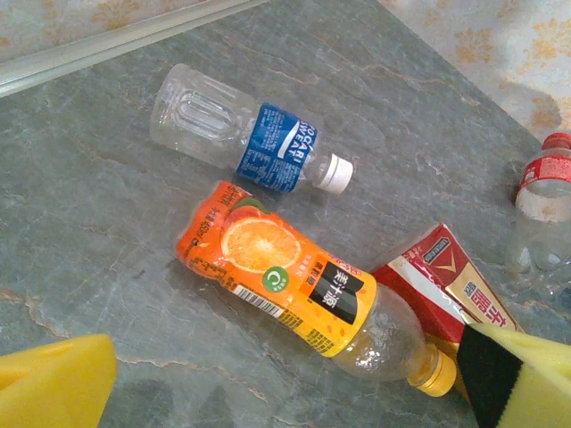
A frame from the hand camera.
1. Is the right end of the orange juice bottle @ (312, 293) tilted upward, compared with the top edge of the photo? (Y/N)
N
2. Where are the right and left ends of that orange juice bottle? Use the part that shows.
(450, 389) and (194, 211)
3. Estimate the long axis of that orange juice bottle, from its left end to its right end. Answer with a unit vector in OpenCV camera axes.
[0.81, 0.58, 0.06]
